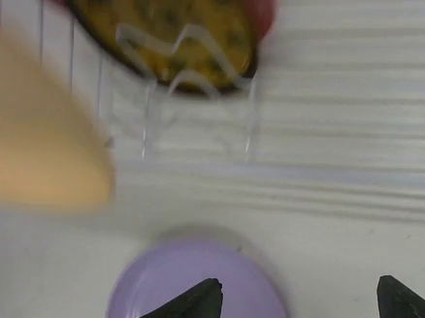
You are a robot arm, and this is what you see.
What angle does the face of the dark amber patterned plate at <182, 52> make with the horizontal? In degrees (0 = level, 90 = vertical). 58 deg
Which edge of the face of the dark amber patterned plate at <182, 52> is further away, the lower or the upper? lower
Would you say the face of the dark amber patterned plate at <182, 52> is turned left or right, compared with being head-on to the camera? left
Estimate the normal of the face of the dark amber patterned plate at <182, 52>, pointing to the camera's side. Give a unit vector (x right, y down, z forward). x=-0.32, y=0.77, z=-0.55
